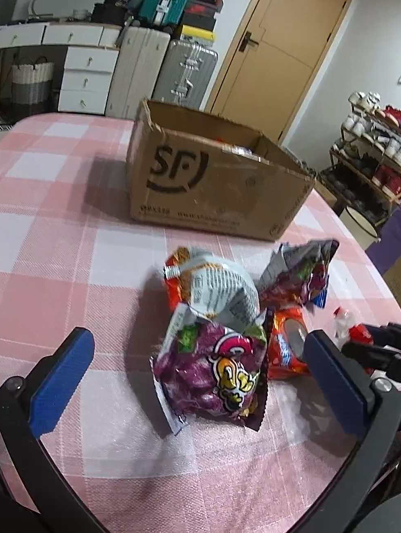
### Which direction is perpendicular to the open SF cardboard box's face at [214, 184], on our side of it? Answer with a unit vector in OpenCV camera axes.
[0.20, 0.72, -0.67]

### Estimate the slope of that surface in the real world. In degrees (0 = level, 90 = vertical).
87°

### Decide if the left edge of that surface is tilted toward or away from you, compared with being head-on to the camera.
toward

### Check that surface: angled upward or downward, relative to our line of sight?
down

